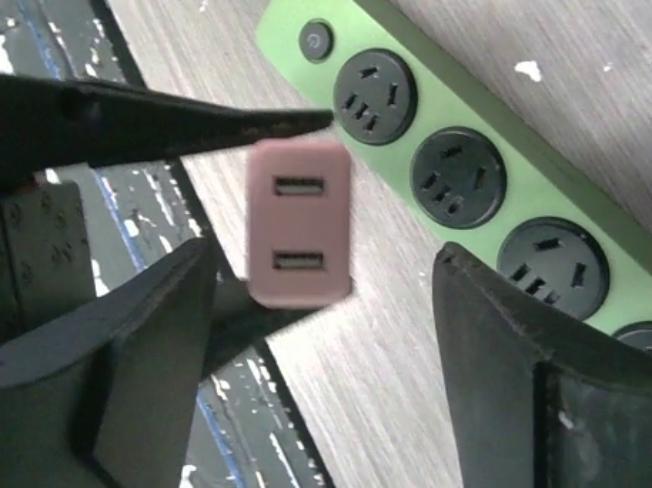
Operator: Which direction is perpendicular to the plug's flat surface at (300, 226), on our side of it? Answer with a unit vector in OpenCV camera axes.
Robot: [0.04, 0.14, -0.99]
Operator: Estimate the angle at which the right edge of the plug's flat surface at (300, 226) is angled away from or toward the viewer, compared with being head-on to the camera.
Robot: 0°
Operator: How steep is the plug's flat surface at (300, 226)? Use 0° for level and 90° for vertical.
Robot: 40°
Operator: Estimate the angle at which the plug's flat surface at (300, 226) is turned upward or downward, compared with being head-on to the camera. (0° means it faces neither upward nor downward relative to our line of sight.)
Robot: down by 7°
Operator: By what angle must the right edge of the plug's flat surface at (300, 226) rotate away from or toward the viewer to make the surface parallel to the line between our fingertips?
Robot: turn it toward the viewer by 3°
